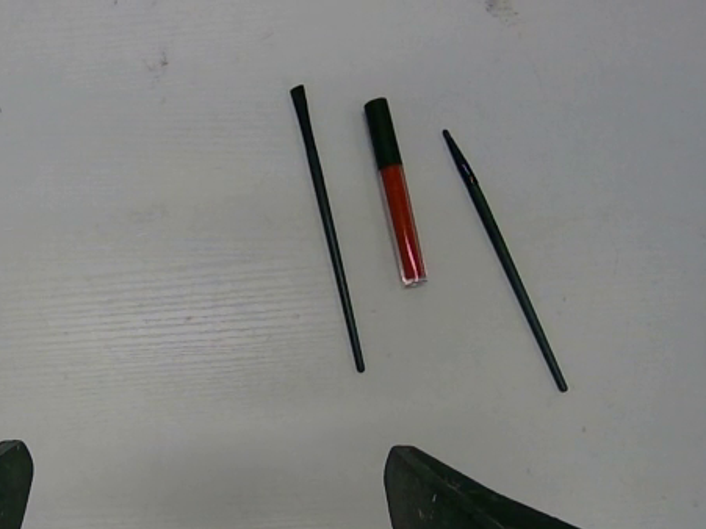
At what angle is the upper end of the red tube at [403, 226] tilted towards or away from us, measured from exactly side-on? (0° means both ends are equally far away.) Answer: 10° away
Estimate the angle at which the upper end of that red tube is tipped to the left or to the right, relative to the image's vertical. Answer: 13° left
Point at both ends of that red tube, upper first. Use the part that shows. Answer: [389, 165] and [416, 285]
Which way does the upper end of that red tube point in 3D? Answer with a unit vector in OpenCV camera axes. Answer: (-0.23, -0.97, 0.13)
